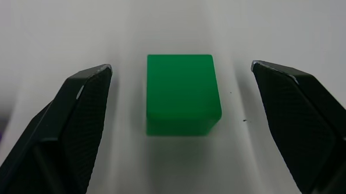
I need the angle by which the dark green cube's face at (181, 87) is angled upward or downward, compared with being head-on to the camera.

Upward by 27°

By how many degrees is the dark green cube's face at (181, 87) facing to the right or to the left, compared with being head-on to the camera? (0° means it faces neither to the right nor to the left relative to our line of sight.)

To the right by 9°

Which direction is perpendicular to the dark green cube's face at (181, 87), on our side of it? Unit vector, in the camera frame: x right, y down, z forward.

x=0.11, y=-0.42, z=-0.90

